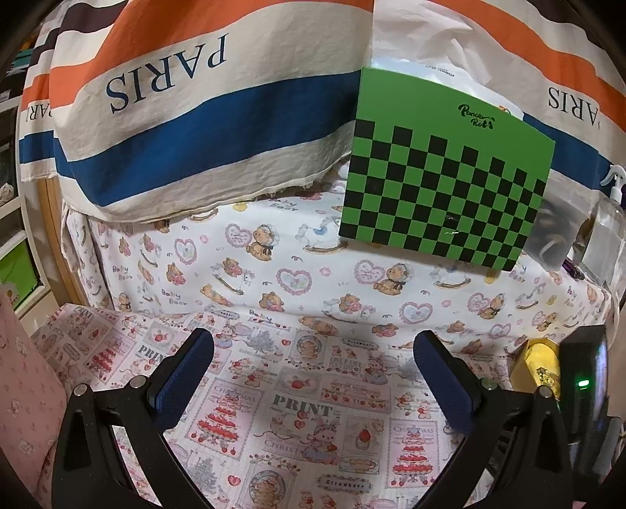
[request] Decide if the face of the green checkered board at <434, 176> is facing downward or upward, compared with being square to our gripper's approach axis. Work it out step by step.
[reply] Normal (right, down, forward): [-0.18, 0.51, -0.84]
Fingers: [-0.02, -0.24, 0.97]
Result: Downward
